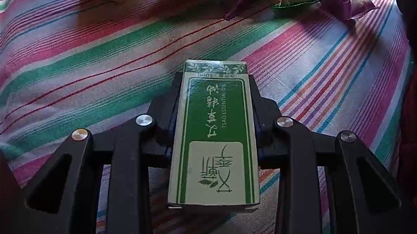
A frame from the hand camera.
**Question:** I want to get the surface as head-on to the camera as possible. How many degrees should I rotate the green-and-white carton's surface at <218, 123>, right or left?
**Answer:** turn it left by 2°

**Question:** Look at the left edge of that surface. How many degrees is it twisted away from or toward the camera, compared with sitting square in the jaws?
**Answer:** 0°

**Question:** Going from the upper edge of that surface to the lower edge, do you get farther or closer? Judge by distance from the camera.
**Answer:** closer

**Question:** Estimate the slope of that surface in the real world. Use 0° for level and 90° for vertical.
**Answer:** 15°

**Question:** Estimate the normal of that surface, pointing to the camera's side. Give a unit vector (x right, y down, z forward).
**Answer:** x=0.00, y=-0.58, z=-0.81

